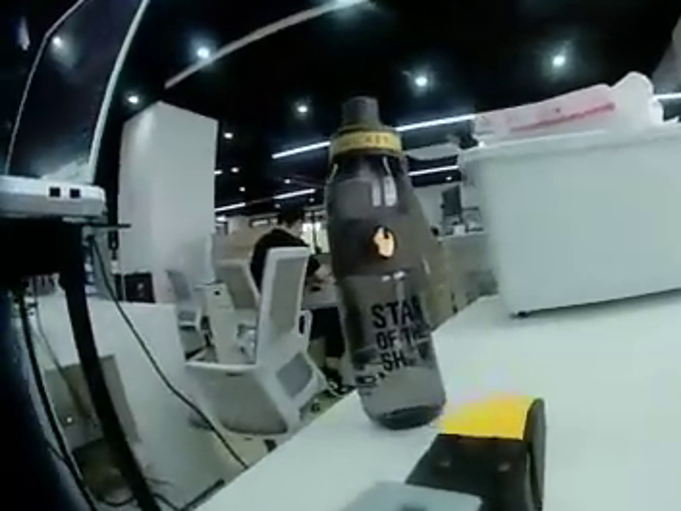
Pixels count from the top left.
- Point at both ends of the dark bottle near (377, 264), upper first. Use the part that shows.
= (370, 98) and (412, 426)
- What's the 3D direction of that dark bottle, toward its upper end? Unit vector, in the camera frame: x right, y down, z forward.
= x=-0.09, y=-0.99, z=0.09
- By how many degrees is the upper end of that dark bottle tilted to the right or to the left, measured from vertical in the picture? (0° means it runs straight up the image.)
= left by 7 deg
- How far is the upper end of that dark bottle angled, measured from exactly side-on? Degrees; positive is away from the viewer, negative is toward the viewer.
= 4
